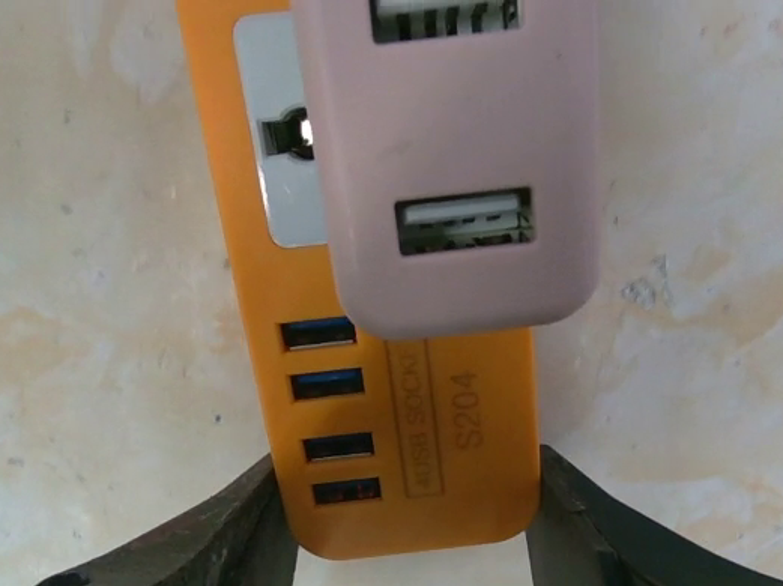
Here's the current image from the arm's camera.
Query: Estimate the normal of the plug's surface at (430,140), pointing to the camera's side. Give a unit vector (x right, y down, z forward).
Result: [-0.07, 0.23, -0.97]
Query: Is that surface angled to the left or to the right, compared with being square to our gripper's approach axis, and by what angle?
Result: 1 degree left
